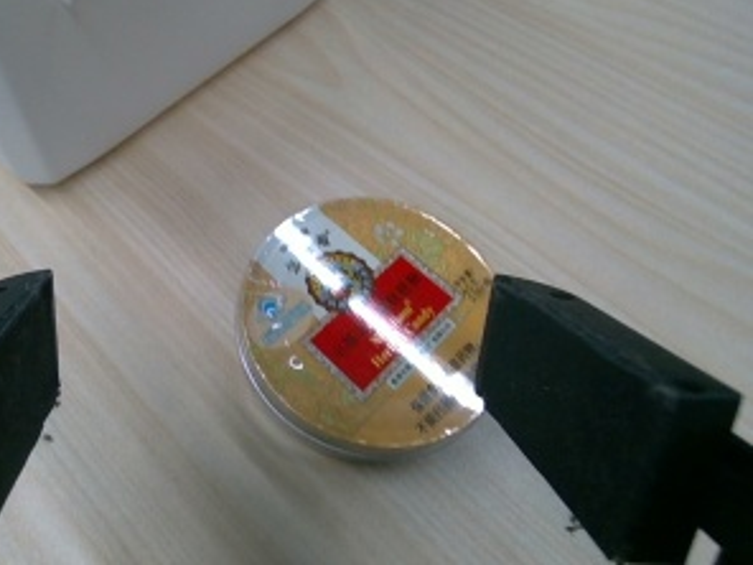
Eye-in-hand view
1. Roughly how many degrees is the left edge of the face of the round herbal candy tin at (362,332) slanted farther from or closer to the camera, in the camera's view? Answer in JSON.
{"direction": "closer", "degrees": 15}
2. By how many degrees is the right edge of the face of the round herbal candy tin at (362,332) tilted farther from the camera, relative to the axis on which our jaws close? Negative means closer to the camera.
0
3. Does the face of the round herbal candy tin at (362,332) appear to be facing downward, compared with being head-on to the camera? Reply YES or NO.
NO
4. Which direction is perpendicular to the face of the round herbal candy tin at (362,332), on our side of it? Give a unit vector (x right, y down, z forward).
(0.26, -0.43, -0.86)
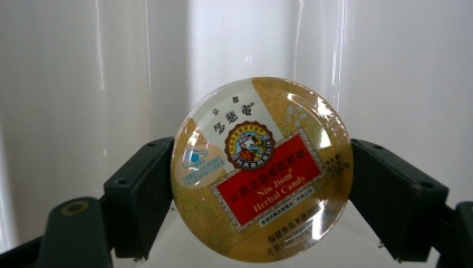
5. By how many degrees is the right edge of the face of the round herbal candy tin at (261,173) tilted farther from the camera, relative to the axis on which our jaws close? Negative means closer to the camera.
2
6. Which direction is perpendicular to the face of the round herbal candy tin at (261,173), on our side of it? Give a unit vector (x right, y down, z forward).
(0.04, 0.06, -1.00)
